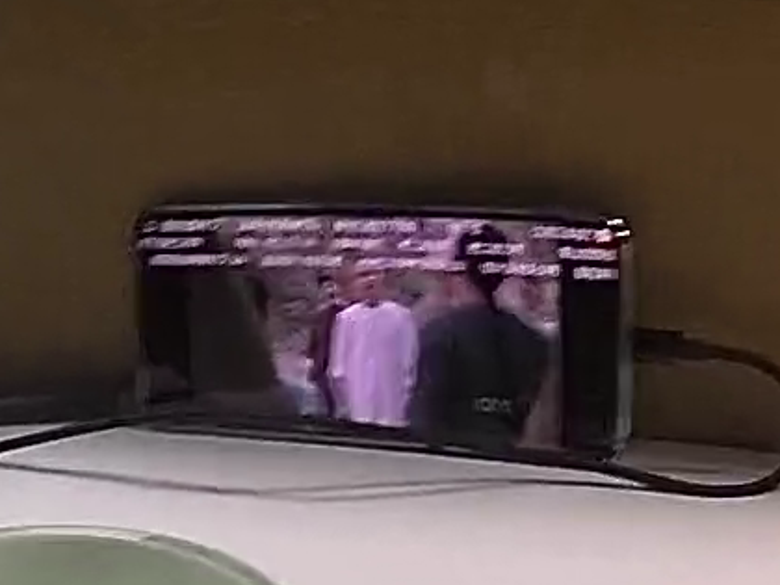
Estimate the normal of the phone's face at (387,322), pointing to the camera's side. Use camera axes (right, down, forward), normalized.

[-0.30, 0.05, -0.95]

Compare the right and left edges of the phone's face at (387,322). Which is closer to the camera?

The right edge.

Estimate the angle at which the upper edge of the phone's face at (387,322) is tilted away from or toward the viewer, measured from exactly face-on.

4 degrees toward the viewer.

